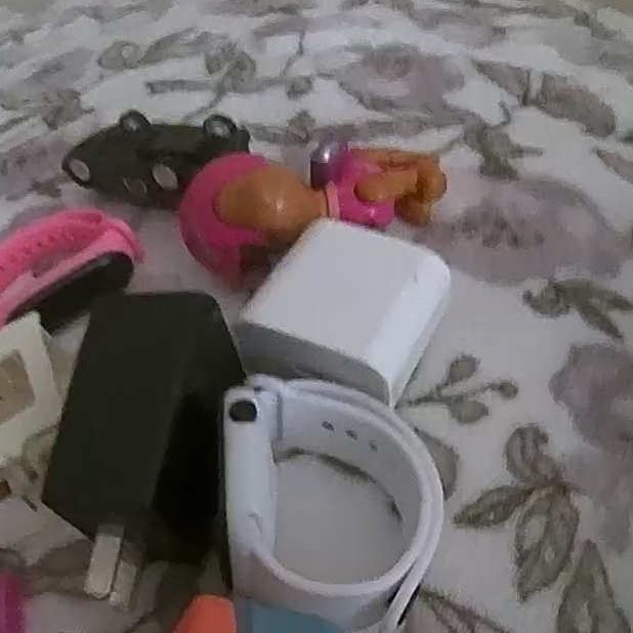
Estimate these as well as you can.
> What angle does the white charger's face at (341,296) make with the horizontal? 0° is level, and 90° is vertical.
3°
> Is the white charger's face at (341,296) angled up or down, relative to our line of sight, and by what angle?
up by 42°
